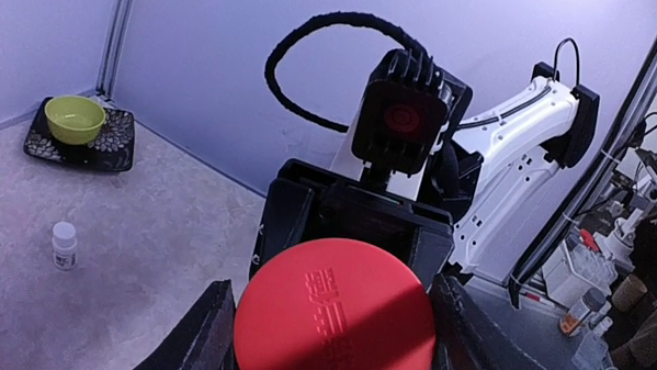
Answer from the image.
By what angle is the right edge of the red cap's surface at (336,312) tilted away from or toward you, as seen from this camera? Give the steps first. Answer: Normal (right, down, forward): (0.01, -0.35, -0.94)
Result: 1° away from me
